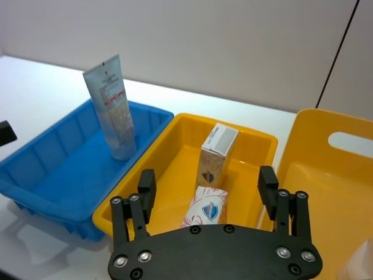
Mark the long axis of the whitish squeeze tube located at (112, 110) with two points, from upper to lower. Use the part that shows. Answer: (98, 57) and (126, 160)
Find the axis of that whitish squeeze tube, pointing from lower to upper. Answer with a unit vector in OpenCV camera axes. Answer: [-0.01, -0.74, -0.67]
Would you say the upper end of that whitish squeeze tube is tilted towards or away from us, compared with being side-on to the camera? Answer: Towards.
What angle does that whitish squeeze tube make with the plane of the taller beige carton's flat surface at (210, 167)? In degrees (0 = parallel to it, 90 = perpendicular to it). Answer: 1°.
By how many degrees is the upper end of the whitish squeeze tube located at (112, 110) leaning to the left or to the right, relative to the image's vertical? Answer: 15° left.
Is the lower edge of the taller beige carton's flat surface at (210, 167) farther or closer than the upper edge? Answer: Farther.
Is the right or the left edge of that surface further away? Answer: Left.
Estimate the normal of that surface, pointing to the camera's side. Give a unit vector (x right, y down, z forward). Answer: [-0.44, 0.59, -0.68]
